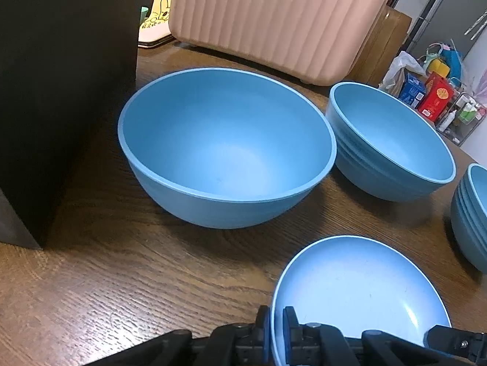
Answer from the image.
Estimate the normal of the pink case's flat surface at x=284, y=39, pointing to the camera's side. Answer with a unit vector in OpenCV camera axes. [-0.39, 0.63, -0.67]
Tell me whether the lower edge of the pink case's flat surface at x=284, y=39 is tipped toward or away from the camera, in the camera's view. Away
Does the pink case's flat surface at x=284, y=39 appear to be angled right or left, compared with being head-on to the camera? Left
